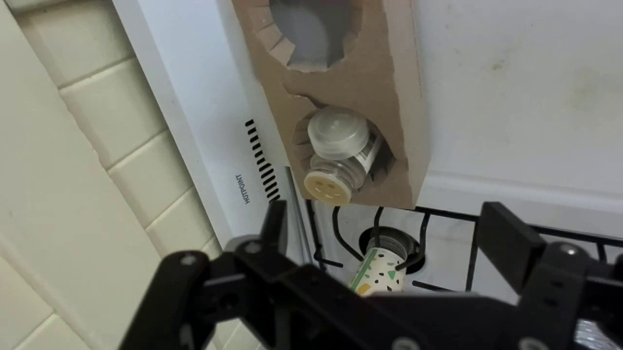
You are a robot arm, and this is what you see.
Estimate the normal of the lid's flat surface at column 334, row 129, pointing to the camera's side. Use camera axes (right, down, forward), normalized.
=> (-0.38, -0.33, -0.86)
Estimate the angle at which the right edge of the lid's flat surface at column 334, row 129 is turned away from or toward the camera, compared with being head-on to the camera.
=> toward by 21°
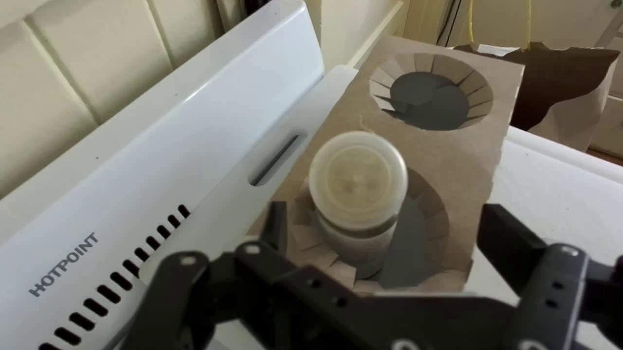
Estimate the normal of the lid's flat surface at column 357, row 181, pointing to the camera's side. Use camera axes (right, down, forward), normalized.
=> (-0.12, -0.20, -0.97)
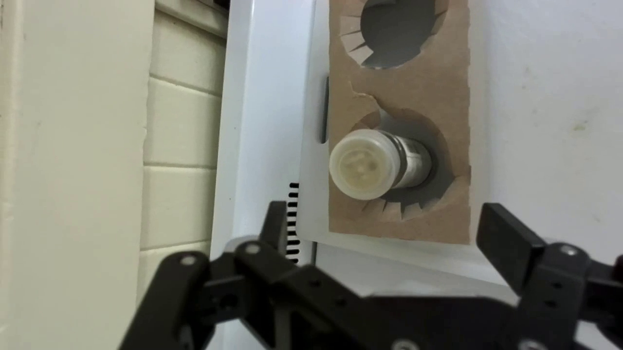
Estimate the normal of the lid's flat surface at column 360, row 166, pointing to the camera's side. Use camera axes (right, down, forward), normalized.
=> (-0.37, 0.35, -0.86)
